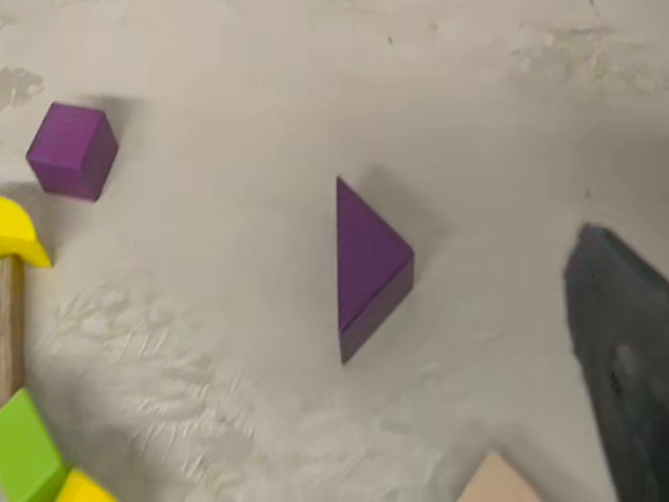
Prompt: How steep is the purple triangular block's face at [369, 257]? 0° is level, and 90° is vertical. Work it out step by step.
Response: Normal (right, down, forward): x=-0.07, y=-0.41, z=-0.91
Up: x=-0.04, y=-0.42, z=-0.91
Result: 2 deg

